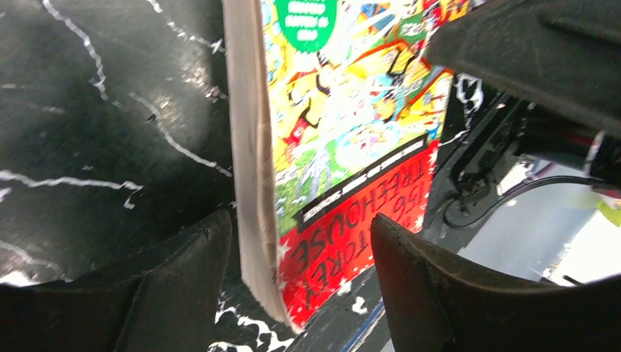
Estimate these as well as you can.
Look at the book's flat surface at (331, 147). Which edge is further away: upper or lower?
Lower

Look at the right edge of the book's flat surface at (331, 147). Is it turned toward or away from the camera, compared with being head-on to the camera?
Away

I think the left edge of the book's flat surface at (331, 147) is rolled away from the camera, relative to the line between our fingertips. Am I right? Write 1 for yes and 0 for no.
0

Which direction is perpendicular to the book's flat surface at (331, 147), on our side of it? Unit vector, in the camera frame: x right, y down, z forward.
x=0.66, y=0.28, z=-0.70

